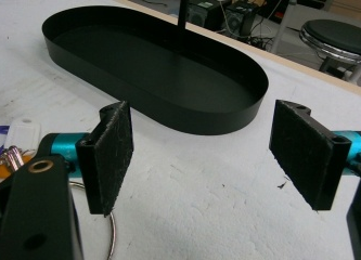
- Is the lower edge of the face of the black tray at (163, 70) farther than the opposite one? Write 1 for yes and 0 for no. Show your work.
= Normal (right, down, forward): [0.12, -0.70, -0.71]
Result: 0
